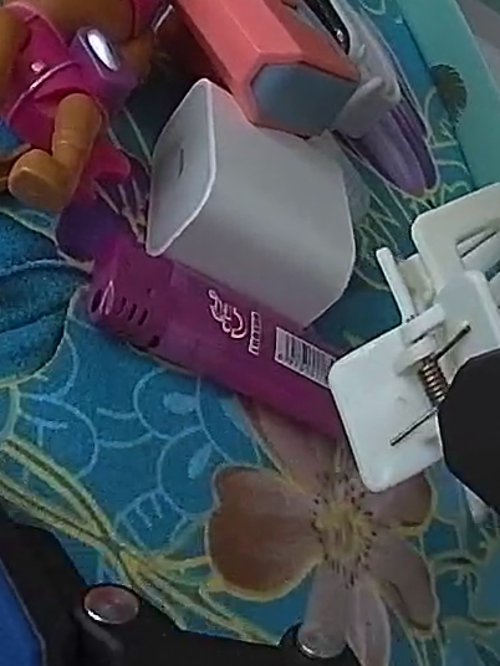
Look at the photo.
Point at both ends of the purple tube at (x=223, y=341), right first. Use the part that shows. (x=351, y=414) and (x=90, y=270)
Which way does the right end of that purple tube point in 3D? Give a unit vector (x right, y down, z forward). [0.78, 0.41, 0.47]
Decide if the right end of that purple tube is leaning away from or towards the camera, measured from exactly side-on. Away from the camera.
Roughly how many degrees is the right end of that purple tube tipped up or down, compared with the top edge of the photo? Down by 29 deg.
